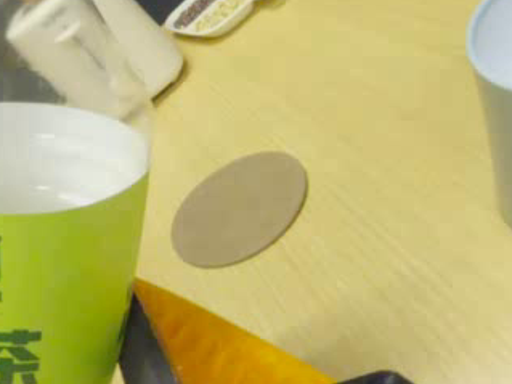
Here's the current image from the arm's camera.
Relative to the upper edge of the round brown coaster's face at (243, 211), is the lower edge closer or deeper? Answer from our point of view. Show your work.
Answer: Normal (right, down, forward): (-0.48, -0.63, -0.62)
Result: Closer.
